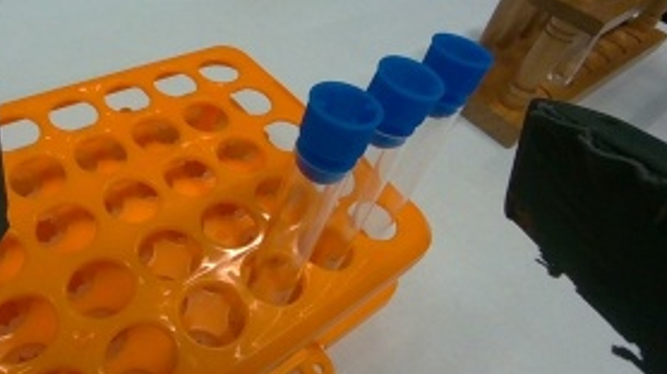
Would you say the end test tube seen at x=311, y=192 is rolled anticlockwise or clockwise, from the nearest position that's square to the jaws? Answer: clockwise
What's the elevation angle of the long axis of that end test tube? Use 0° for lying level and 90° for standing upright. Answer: 87 deg
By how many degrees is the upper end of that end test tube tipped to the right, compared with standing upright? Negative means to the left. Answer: 0
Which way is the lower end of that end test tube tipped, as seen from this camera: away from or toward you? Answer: away
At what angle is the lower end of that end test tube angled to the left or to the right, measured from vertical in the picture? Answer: 24 deg left
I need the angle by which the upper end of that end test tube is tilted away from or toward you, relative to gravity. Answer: 3 deg toward
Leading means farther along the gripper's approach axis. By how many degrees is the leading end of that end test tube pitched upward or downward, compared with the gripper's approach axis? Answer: 64 deg down
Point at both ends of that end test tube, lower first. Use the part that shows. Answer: x=263, y=299 and x=358, y=89
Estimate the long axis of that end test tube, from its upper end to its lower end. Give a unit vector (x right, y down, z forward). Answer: x=-0.30, y=0.60, z=0.74
